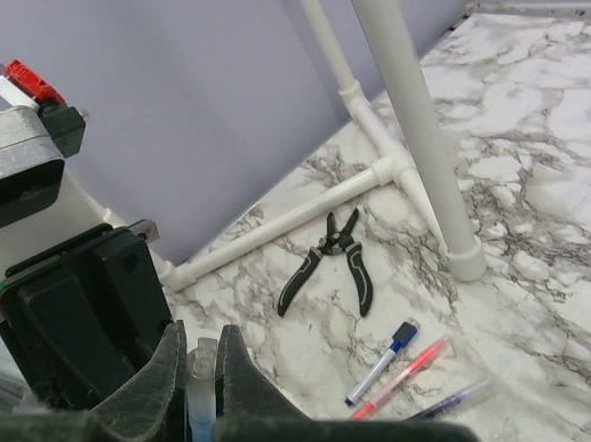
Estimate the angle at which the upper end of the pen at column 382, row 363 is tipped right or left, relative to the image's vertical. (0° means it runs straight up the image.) 39 degrees right
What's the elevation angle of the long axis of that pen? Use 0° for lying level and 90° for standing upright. 3 degrees
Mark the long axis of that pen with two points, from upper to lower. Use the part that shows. column 415, row 321 and column 348, row 405
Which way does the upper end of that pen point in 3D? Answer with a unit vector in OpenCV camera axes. (0.62, -0.75, 0.24)
